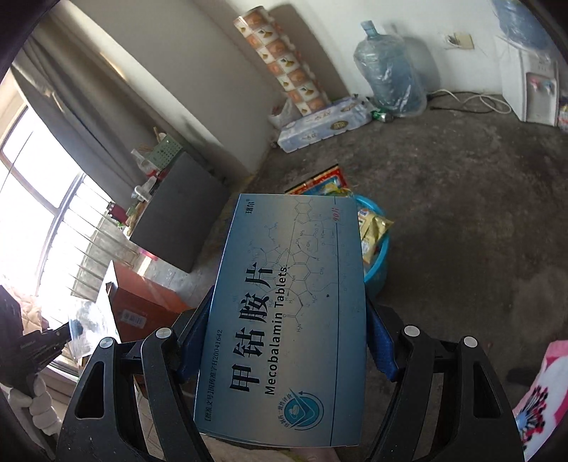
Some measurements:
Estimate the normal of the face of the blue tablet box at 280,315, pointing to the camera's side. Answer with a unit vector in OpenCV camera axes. x=-0.07, y=-0.56, z=-0.83
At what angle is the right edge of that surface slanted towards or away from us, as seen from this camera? 5° towards us
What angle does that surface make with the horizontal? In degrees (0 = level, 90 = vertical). 29°
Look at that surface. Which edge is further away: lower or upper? the upper edge
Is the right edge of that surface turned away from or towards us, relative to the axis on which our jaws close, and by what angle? 3° towards us
